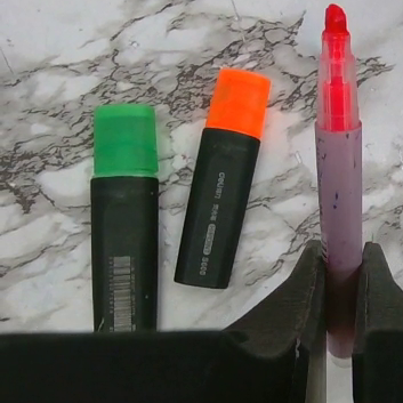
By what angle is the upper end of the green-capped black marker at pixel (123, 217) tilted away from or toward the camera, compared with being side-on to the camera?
6 deg away from the camera.
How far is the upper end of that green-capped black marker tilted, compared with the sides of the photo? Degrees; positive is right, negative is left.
0
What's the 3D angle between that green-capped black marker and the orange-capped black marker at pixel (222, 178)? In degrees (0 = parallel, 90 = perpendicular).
12 deg.
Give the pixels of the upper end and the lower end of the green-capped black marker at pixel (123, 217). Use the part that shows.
(124, 103) and (124, 332)
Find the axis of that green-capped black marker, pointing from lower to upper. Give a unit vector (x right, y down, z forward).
(-0.02, -0.99, 0.13)
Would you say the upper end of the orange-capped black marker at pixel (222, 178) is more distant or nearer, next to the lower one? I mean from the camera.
More distant.
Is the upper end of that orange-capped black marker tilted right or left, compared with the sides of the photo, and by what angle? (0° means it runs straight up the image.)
11 deg right.
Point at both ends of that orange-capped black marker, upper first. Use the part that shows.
(243, 70) and (202, 286)
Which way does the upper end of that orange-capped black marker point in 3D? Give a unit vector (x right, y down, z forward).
(0.18, -0.98, 0.11)
